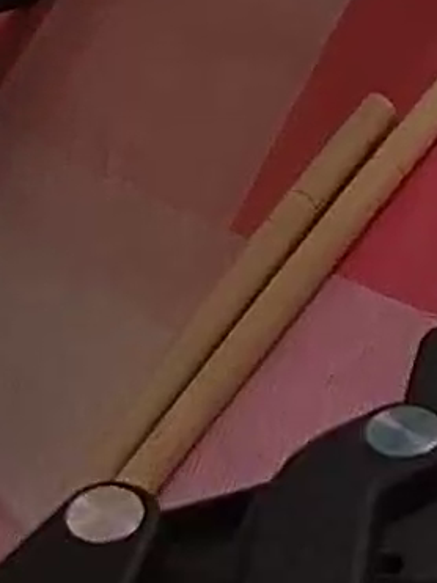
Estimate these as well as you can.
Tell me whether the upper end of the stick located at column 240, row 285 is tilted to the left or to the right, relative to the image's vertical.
right
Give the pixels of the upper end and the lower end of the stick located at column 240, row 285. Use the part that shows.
column 387, row 98 and column 99, row 474
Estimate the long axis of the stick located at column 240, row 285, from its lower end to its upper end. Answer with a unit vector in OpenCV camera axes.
x=0.62, y=-0.78, z=-0.01
